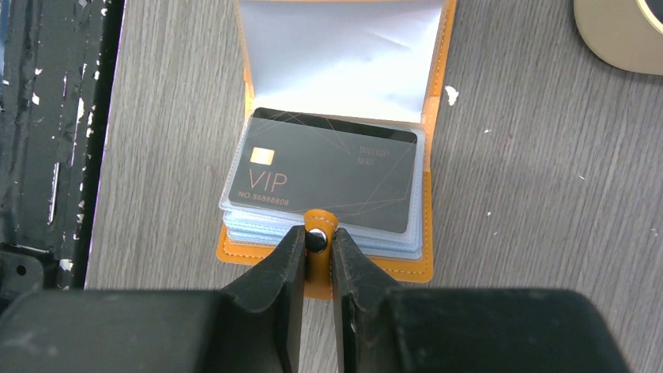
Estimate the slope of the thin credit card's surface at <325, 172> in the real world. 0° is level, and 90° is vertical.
21°
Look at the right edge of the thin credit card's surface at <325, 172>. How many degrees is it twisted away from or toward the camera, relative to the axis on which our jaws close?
2° toward the camera
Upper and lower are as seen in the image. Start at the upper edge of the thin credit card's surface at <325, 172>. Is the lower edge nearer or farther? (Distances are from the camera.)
nearer
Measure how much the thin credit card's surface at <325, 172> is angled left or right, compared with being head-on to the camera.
1° left
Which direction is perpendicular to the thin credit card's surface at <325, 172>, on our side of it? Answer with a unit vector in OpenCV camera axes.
x=-0.01, y=-0.28, z=-0.96
